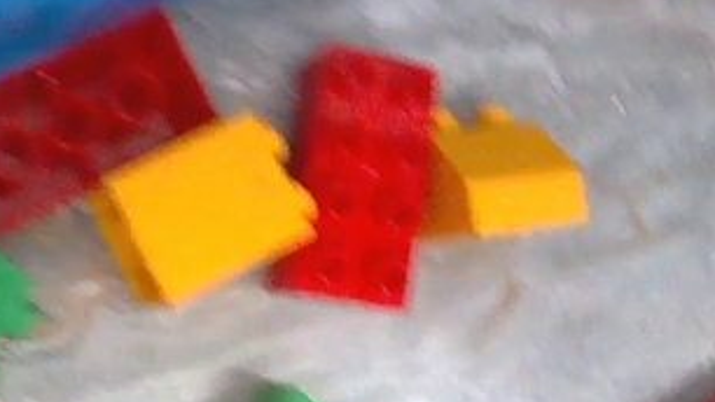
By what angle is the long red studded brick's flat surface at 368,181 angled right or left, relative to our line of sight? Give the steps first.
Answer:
Normal (right, down, forward): x=0.39, y=-0.13, z=-0.91
Result: 24° right
